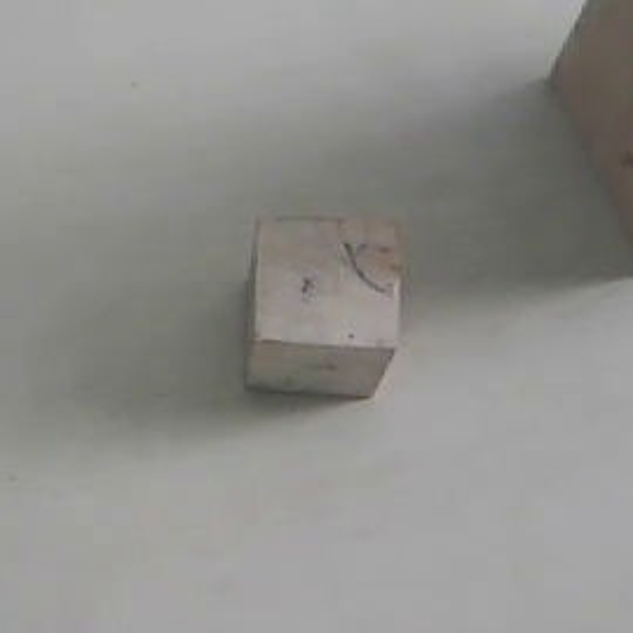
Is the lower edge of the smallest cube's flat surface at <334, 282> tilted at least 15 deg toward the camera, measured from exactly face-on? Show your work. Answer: Normal (right, down, forward): x=0.12, y=-0.41, z=-0.90
Result: Yes
